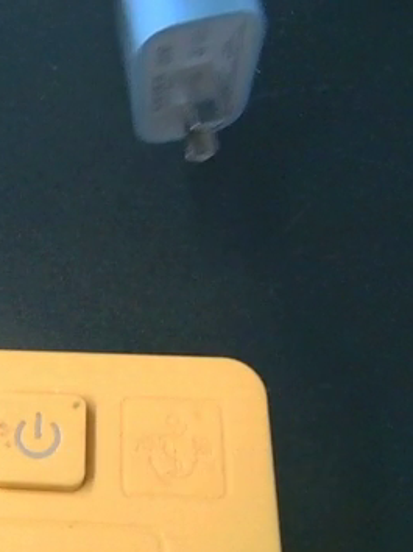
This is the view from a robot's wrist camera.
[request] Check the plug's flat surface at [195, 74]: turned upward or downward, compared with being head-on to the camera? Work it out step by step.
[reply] Normal (right, down, forward): (0.24, 0.83, -0.49)
Result: Down
